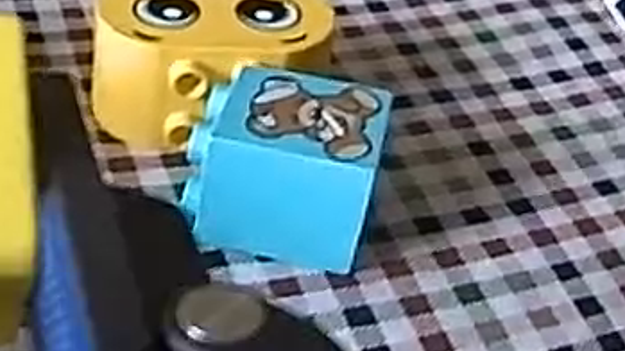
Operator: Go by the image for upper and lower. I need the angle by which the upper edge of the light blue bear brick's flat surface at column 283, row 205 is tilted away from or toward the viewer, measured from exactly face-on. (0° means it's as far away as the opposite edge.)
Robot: Toward the viewer by 36 deg.
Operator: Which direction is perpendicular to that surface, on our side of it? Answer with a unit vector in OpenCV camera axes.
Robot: x=-0.13, y=0.56, z=-0.82
